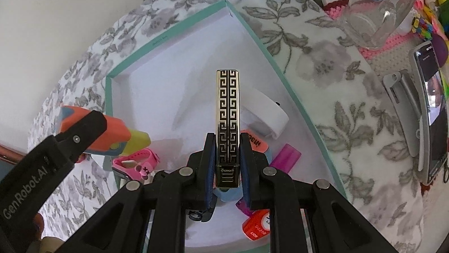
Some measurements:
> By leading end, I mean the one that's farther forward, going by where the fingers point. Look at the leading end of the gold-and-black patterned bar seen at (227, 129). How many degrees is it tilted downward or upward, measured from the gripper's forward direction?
60° upward
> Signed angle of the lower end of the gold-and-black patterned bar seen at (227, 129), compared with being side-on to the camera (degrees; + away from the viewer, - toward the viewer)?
-3
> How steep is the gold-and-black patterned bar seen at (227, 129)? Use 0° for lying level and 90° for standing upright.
8°
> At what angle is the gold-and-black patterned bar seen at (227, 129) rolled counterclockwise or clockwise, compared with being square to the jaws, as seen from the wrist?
1° counterclockwise
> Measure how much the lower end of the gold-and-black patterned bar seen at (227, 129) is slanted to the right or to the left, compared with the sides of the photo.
1° to the right
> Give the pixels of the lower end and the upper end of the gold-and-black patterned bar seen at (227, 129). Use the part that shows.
(228, 188) and (226, 69)
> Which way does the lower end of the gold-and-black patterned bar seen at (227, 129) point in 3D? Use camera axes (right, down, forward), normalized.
x=0.01, y=1.00, z=-0.06
